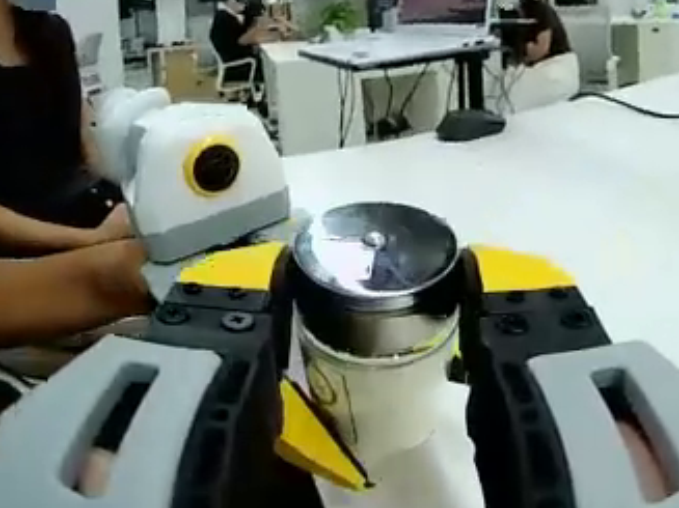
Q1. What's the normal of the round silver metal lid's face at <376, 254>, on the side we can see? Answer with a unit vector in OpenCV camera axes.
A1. [-0.04, -0.73, -0.69]

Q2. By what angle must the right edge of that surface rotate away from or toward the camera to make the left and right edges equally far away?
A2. 0 degrees

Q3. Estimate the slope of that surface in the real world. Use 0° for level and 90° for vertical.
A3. 13 degrees

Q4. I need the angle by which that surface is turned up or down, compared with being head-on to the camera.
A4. Up by 47 degrees

